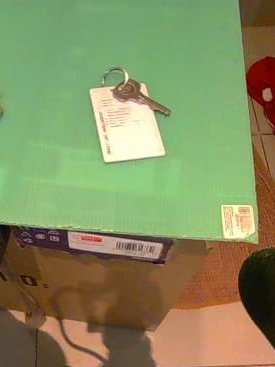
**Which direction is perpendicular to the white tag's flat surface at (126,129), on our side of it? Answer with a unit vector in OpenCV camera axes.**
x=0.11, y=-0.52, z=-0.84

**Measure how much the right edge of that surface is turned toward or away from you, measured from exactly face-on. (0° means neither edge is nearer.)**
6 degrees away from me

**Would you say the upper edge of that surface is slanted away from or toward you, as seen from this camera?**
away from me

